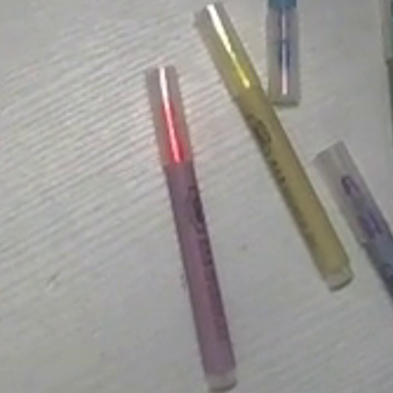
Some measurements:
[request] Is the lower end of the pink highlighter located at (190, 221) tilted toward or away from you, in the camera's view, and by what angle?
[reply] Toward by 6°.
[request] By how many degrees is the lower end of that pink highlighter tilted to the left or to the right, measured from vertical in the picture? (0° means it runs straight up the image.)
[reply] Right by 11°.
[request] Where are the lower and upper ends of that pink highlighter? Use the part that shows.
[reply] (224, 390) and (159, 67)
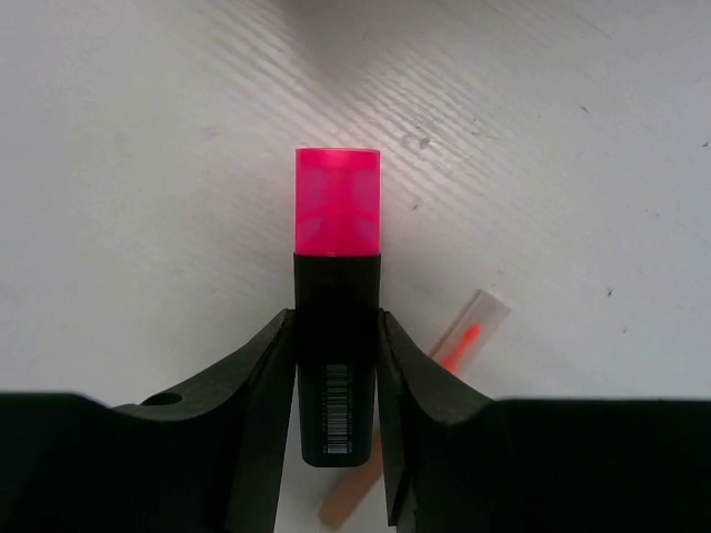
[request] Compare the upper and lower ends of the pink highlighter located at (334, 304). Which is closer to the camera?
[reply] Upper.
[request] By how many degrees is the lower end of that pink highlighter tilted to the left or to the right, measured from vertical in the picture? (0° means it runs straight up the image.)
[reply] Left by 1°.
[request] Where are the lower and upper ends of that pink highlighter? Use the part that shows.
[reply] (332, 466) and (336, 148)
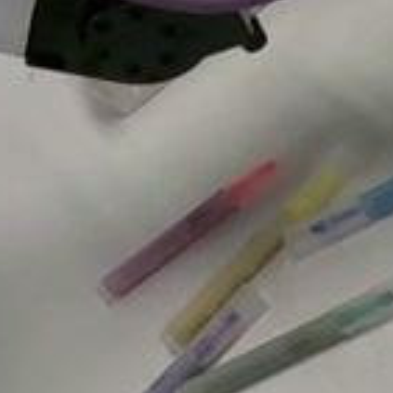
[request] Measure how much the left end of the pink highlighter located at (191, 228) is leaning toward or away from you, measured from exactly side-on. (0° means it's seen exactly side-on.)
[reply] Away by 17°.
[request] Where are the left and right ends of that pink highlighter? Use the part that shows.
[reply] (102, 294) and (281, 163)
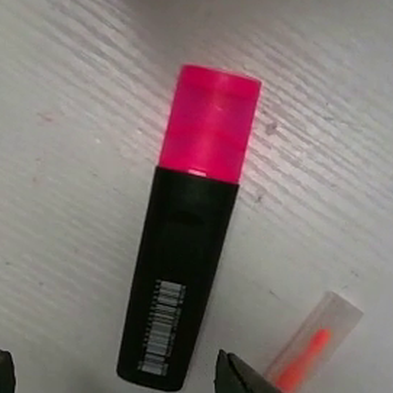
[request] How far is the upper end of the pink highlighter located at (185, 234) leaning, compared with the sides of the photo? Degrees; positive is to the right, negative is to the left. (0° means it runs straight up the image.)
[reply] 12
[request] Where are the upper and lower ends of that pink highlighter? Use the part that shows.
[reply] (219, 71) and (152, 387)
